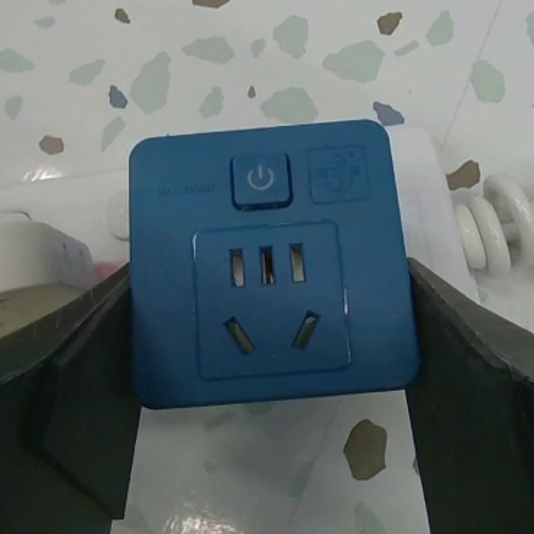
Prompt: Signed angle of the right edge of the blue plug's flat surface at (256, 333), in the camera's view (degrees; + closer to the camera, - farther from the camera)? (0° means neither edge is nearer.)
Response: 2

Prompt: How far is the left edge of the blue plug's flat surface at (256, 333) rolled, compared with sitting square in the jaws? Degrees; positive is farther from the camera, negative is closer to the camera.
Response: 0

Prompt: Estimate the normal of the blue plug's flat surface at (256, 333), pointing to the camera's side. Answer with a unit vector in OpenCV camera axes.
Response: (-0.02, -0.17, -0.99)

